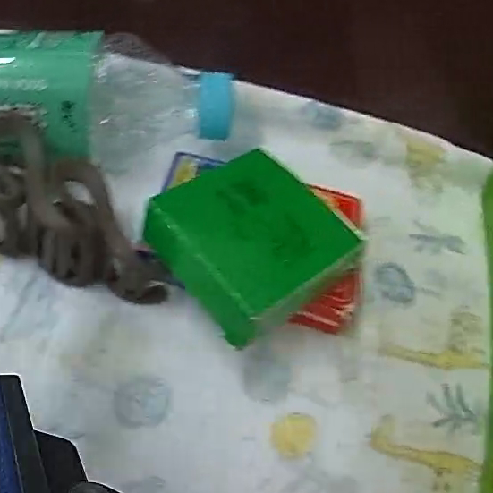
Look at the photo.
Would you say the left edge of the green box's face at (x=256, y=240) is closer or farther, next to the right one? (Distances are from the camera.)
closer

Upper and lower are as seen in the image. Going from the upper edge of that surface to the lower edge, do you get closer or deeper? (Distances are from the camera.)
closer

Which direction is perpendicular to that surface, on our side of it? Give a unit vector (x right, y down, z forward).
(0.21, -0.63, -0.75)

